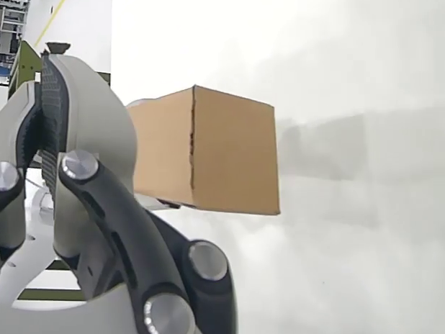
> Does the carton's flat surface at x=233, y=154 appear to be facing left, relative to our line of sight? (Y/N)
N
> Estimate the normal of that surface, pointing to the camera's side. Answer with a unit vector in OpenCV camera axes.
[0.69, -0.02, -0.73]
